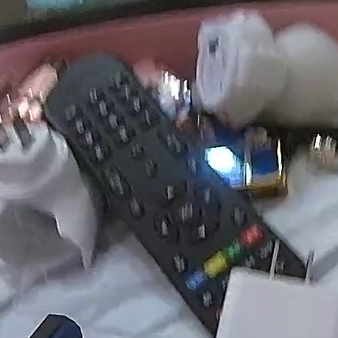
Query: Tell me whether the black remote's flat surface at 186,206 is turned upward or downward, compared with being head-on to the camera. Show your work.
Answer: Normal (right, down, forward): x=-0.20, y=-0.42, z=-0.88
Result: upward
